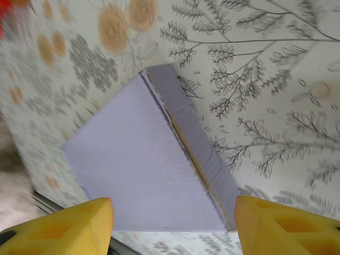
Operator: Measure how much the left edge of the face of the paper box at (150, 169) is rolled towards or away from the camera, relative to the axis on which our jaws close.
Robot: away by 36 degrees
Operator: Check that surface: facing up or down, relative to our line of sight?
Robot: down
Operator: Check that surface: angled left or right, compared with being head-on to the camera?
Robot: left
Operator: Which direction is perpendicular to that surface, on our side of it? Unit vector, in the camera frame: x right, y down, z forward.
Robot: [-0.59, 0.35, -0.73]
